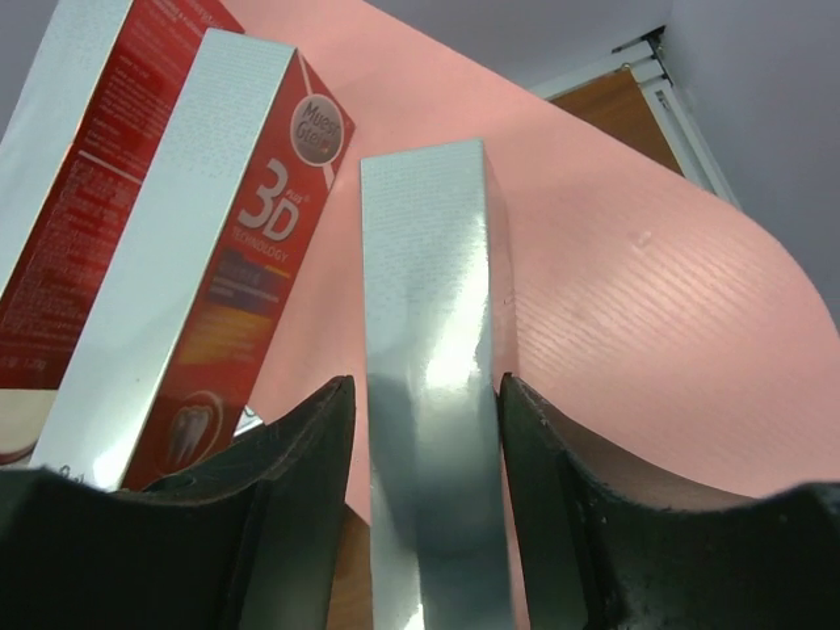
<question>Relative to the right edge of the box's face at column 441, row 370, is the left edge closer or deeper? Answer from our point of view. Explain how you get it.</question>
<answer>Normal (right, down, forward): [-0.24, -0.16, -0.96]
Result: deeper</answer>
